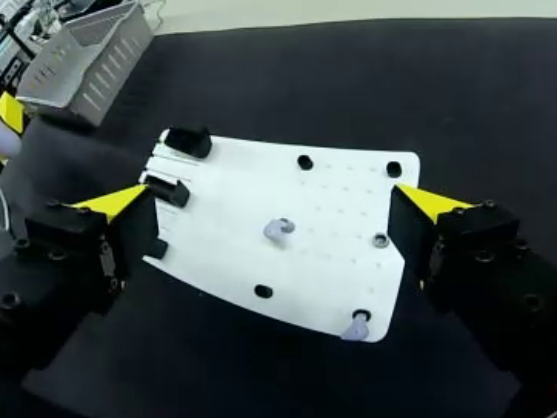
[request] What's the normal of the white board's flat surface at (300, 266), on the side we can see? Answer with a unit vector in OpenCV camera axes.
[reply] x=-0.37, y=-0.31, z=-0.87
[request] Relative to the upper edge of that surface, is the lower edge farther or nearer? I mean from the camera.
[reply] Nearer.
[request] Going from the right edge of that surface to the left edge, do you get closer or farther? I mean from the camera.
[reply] Farther.
